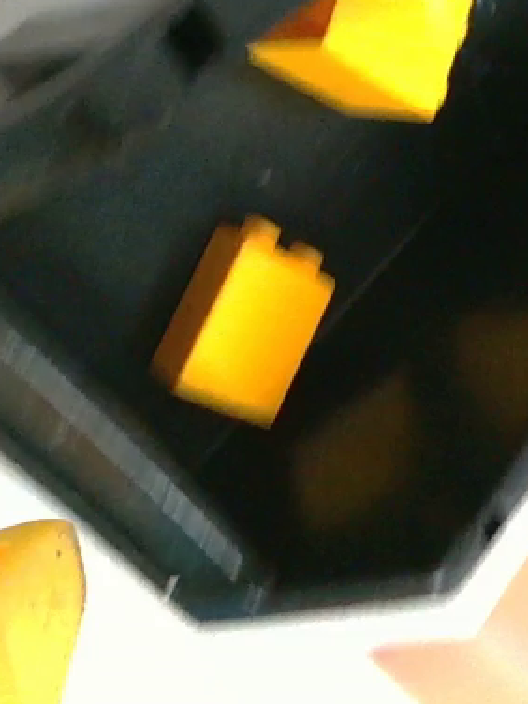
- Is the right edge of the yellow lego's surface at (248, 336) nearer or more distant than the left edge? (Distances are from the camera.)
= More distant.
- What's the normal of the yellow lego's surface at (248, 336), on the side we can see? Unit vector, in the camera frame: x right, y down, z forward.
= [0.55, 0.26, -0.79]
